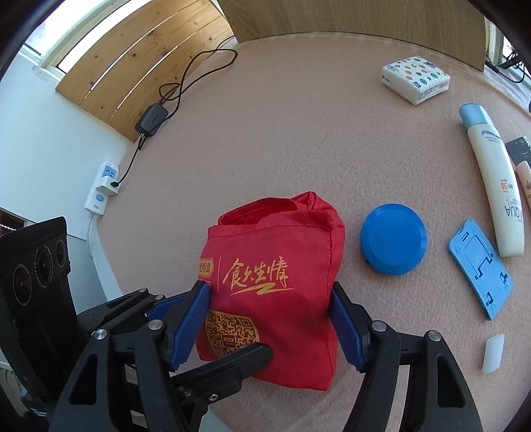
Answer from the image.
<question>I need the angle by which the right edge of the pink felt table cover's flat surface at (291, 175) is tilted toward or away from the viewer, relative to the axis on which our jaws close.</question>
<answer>24 degrees toward the viewer</answer>
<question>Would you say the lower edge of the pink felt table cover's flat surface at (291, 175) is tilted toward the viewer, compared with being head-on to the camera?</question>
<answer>yes</answer>
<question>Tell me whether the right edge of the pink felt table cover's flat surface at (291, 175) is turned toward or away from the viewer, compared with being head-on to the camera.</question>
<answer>toward the viewer</answer>
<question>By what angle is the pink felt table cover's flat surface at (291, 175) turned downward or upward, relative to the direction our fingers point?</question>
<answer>32 degrees upward</answer>
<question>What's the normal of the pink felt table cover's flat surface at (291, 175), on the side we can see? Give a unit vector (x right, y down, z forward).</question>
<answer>x=-0.41, y=-0.34, z=-0.85</answer>
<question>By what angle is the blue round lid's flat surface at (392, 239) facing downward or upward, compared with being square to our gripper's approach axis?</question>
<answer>32 degrees upward</answer>
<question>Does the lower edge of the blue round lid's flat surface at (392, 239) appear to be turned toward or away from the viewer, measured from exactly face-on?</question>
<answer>toward the viewer</answer>
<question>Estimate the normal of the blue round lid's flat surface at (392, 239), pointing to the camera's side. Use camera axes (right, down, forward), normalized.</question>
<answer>x=-0.40, y=-0.33, z=-0.85</answer>
